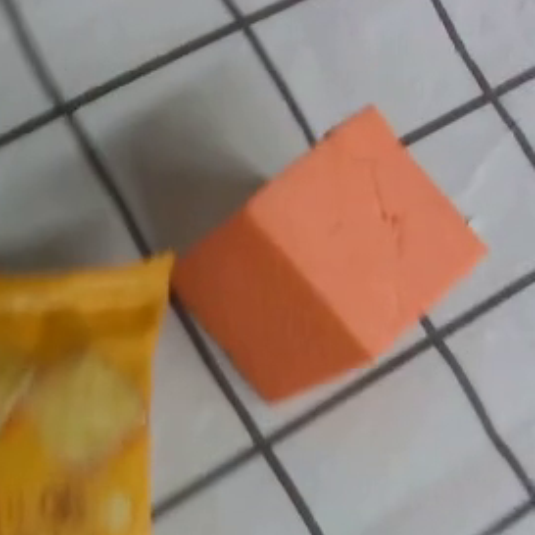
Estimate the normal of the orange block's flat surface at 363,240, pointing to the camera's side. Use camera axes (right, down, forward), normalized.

[0.42, -0.36, -0.83]

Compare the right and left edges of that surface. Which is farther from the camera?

the right edge

